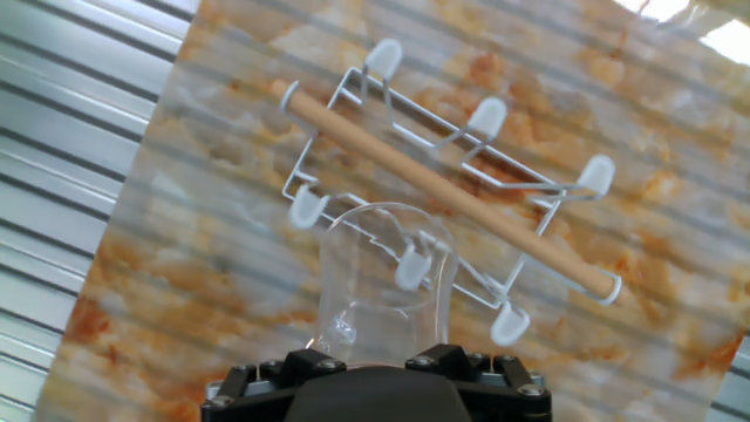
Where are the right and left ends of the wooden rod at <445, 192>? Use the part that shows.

<611, 292> and <289, 98>

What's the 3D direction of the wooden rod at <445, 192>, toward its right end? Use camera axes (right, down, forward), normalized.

x=0.86, y=0.51, z=0.02

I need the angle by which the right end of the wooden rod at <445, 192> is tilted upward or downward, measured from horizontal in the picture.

31° downward.

